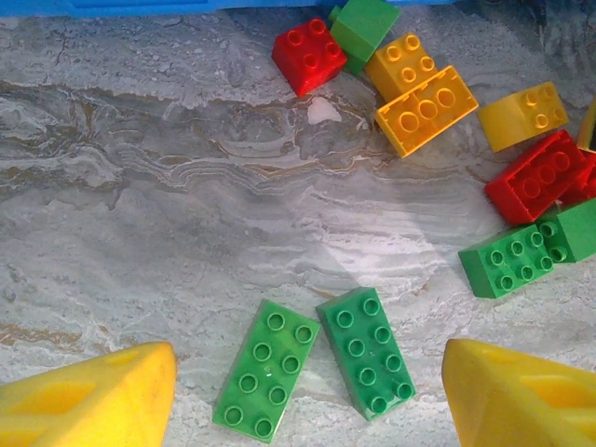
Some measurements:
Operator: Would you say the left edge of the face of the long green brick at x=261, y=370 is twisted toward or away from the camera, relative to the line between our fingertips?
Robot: Toward the camera.
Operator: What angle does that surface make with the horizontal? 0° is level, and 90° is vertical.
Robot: 2 degrees.
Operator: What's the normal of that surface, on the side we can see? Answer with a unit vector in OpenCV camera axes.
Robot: [0.18, -0.16, -0.97]
